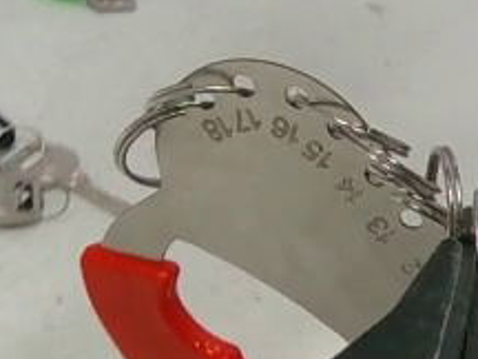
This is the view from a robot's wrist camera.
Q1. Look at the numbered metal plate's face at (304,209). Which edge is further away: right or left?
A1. left

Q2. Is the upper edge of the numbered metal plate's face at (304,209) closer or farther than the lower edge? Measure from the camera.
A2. closer

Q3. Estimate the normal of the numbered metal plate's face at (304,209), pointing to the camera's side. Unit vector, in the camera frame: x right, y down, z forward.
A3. x=-0.50, y=0.32, z=-0.80

